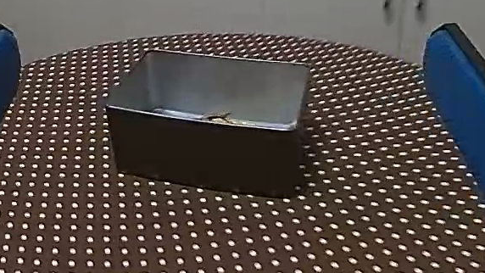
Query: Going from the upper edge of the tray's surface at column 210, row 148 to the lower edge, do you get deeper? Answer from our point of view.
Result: Yes.
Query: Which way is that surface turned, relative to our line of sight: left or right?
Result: Left.
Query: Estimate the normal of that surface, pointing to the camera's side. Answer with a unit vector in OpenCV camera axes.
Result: (-0.20, 0.60, -0.77)
